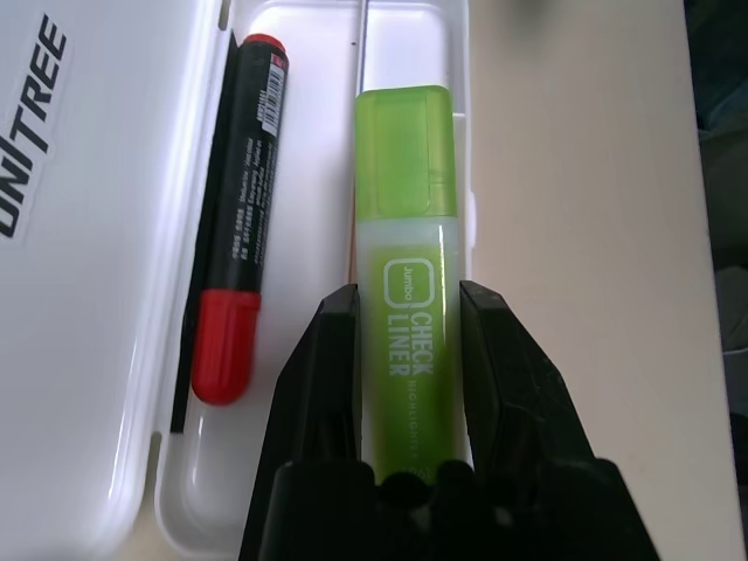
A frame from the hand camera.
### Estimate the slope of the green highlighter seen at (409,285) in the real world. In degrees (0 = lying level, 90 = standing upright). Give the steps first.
Ends: lower (416,483); upper (400,88)
Axis, upper to lower (right, down, forward): [0.03, 0.99, -0.11]
Up: [0.04, -0.26, -0.96]
Result: 9 degrees

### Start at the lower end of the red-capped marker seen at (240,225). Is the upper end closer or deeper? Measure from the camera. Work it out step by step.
Ends: upper (266,35); lower (217,405)
Axis, lower to upper (right, down, forward): [0.05, -0.97, 0.24]
Result: deeper

